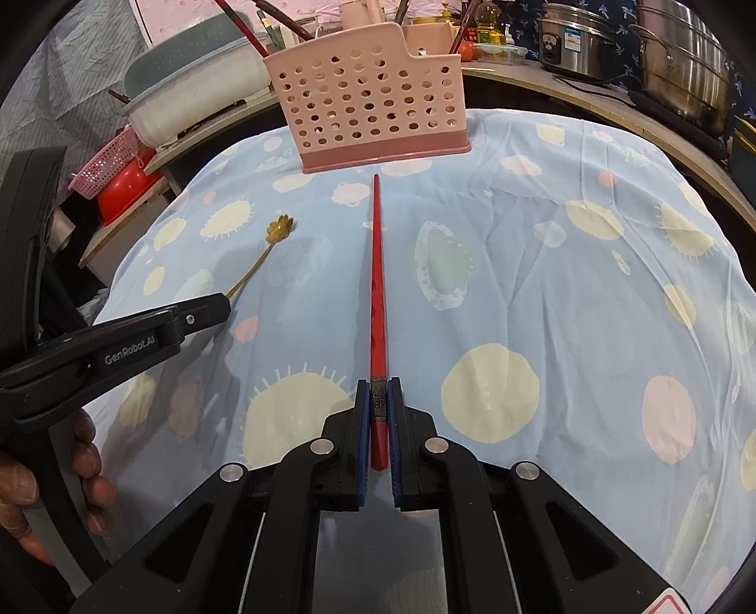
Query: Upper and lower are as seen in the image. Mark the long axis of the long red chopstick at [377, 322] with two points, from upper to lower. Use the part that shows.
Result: [376, 174] and [379, 470]
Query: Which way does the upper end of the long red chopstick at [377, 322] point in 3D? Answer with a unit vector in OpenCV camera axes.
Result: [-0.01, -0.76, 0.66]
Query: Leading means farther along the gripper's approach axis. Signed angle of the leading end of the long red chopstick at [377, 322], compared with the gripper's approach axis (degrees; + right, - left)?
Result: -1
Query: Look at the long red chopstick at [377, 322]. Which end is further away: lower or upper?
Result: the upper end
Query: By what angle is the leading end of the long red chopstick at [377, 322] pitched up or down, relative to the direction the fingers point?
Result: up by 36°
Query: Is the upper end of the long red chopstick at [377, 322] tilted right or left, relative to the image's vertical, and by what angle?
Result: left by 1°
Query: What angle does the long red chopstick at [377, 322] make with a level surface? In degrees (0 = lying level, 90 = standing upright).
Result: 4°
